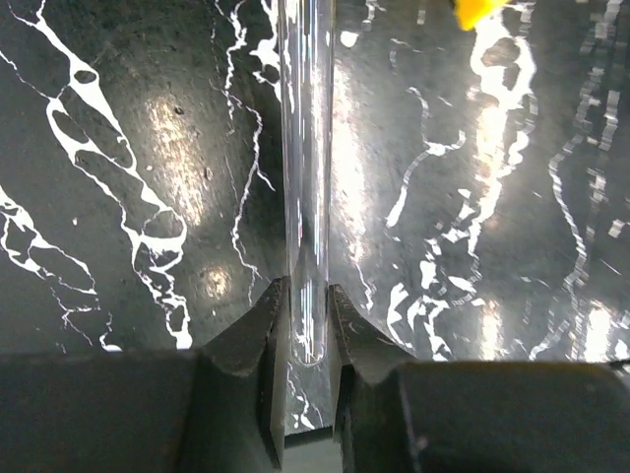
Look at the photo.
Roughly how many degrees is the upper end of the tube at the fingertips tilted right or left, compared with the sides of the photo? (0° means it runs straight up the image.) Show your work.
Ends: upper (307,0); lower (308,365)
Result: 0 degrees

